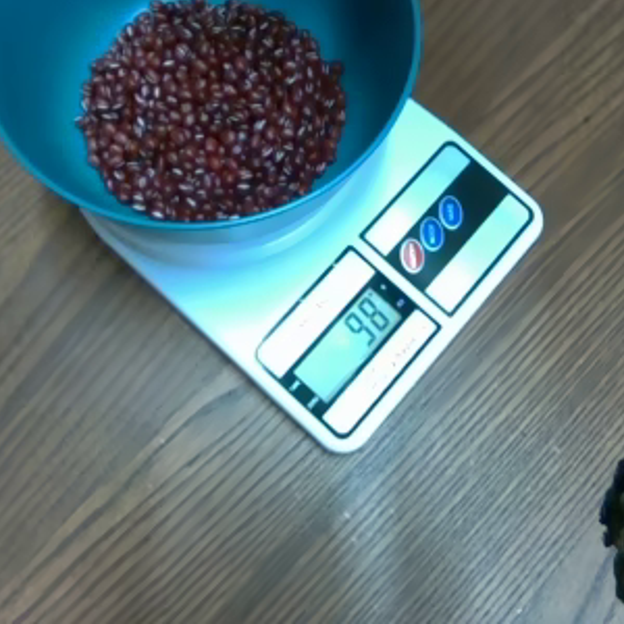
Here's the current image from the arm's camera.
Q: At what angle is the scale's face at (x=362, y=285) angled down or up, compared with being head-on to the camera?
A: 11° up
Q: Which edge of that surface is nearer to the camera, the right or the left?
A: left
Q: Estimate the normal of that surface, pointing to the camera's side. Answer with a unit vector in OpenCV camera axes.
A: [0.10, -0.16, -0.98]
